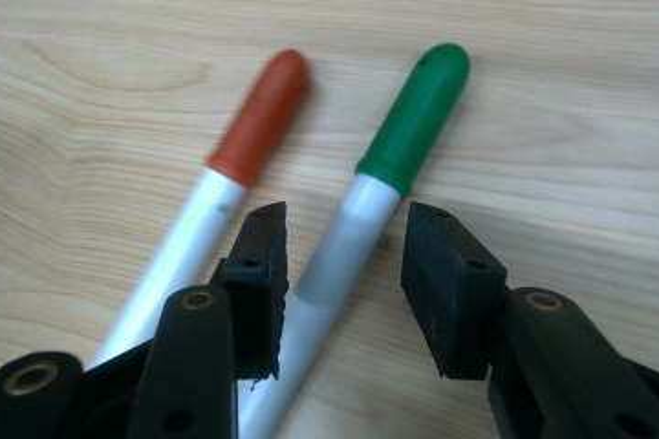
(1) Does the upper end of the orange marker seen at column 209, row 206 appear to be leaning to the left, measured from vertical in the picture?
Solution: No.
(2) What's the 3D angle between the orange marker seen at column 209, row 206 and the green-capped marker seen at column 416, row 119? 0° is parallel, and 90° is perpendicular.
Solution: 2 degrees.
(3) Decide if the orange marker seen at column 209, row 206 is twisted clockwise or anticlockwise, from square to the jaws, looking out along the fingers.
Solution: Clockwise.
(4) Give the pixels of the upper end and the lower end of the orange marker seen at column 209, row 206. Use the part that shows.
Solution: column 303, row 56 and column 109, row 369
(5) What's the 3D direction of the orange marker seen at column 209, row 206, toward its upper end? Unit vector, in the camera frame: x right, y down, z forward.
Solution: x=0.51, y=-0.85, z=0.08
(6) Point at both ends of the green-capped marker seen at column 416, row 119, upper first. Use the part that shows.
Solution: column 457, row 45 and column 379, row 184
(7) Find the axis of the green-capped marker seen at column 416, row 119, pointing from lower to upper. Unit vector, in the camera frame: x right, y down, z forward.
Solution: x=0.49, y=-0.87, z=0.07
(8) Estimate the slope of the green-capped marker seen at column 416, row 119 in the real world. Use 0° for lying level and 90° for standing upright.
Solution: 1 degree.
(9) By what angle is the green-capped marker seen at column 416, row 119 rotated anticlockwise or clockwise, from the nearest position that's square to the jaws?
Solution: Clockwise by 31 degrees.
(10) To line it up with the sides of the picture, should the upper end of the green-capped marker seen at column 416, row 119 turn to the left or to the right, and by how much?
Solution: Turn it left by 29 degrees.
